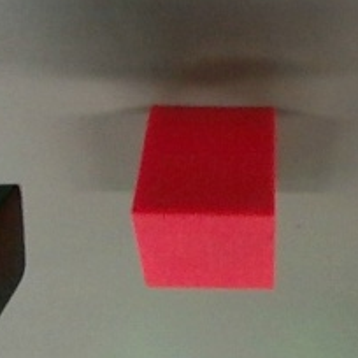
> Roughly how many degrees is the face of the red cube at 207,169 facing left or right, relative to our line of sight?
6° left
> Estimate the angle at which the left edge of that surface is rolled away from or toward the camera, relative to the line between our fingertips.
1° away
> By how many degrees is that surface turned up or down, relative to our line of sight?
27° up
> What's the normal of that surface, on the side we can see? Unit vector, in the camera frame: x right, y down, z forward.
x=-0.13, y=-0.45, z=-0.88
